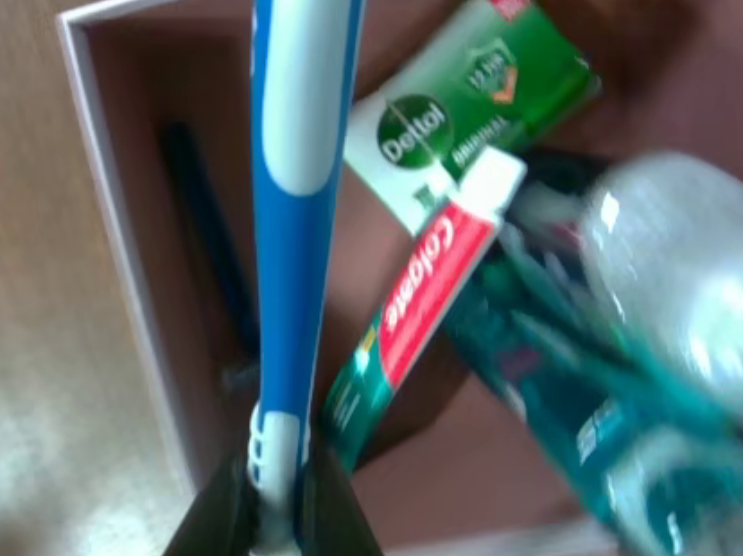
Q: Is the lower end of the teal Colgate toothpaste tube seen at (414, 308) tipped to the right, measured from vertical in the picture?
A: No
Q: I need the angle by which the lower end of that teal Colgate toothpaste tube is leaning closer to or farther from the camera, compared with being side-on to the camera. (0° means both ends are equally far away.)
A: Farther by 20 deg
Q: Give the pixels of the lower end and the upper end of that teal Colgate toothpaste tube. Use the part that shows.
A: (326, 455) and (506, 154)
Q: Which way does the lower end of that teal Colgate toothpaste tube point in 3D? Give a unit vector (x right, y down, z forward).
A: x=-0.45, y=0.83, z=0.31
